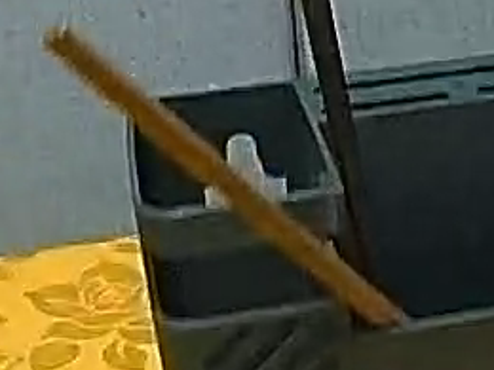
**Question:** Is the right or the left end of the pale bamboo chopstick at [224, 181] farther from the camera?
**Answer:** The right end

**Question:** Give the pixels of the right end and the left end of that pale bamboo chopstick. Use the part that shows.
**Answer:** [399, 331] and [51, 29]

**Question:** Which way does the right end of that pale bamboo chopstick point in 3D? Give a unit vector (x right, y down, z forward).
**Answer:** [0.57, 0.50, 0.65]

